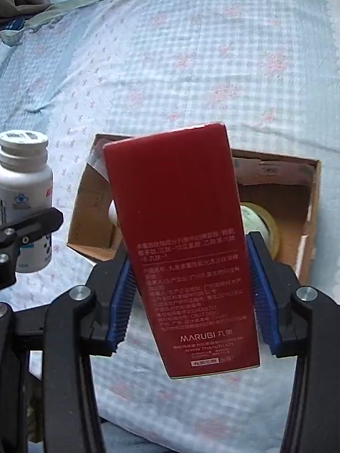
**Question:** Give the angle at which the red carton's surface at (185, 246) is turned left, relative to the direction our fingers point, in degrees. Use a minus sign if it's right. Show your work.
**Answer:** Normal (right, down, forward): [-0.03, 0.32, -0.95]
Fingers: [0.07, -0.45, 0.89]
Result: -2

